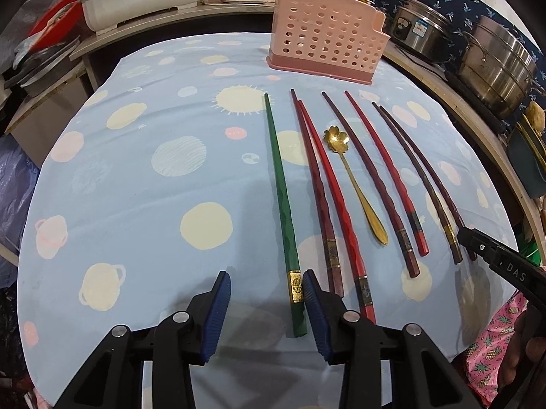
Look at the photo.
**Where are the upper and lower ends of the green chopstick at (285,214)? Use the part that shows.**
(265,93) and (300,336)

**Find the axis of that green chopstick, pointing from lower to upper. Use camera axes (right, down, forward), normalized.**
[-0.10, -0.85, 0.52]

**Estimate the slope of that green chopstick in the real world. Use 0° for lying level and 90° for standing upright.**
1 deg.

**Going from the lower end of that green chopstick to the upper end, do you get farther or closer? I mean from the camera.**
Farther.

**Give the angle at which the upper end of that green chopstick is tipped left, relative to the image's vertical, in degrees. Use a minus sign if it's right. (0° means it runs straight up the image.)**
8

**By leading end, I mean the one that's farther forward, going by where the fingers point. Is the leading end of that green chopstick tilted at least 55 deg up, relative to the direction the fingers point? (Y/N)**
N

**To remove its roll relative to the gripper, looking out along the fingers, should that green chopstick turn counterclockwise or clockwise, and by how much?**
Turn it 6 deg clockwise.

